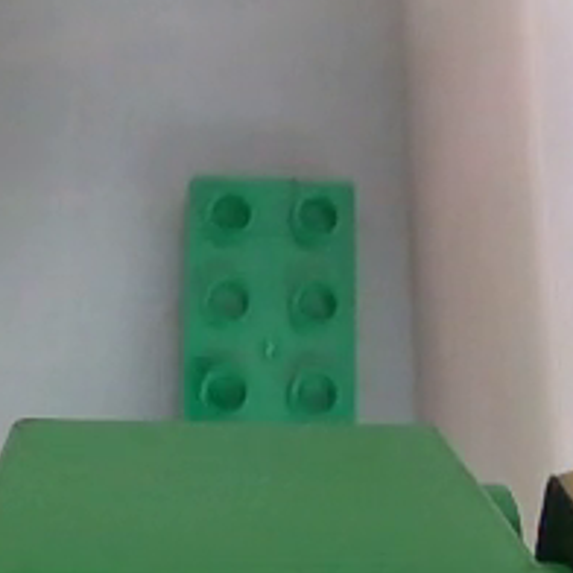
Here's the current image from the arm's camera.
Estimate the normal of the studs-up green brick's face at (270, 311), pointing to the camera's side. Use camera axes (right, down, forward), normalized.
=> (0.13, -0.10, -0.99)
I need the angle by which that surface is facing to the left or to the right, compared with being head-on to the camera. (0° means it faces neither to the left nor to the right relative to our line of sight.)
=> 7° right.
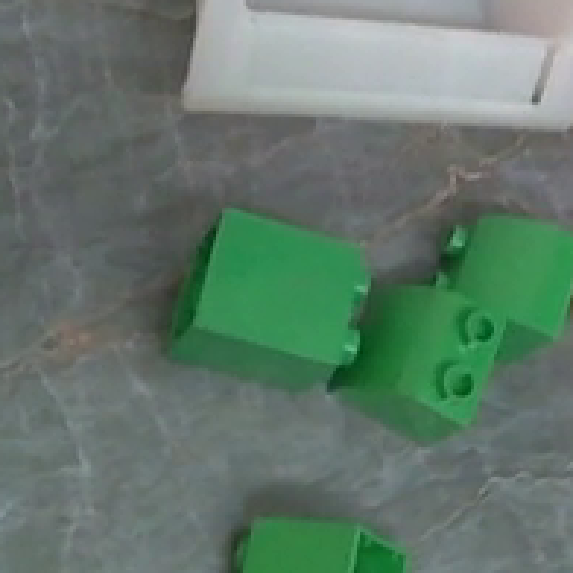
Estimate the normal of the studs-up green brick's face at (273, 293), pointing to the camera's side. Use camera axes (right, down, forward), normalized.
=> (0.27, -0.24, -0.93)
